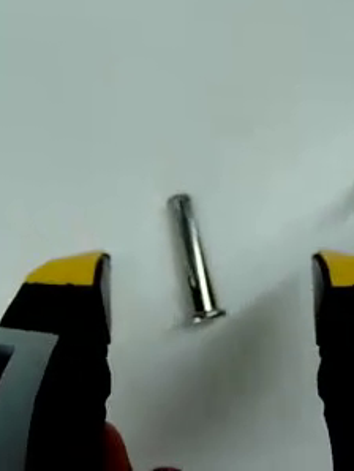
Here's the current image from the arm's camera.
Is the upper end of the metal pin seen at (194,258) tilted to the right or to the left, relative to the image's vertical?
to the left
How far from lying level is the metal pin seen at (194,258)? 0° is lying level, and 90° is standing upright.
1°
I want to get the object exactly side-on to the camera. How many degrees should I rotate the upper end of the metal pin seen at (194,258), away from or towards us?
turn it towards us by 13°
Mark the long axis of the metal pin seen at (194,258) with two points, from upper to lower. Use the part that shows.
(180,194) and (209,320)
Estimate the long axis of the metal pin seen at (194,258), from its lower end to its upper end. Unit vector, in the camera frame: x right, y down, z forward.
x=-0.18, y=-0.94, z=0.29
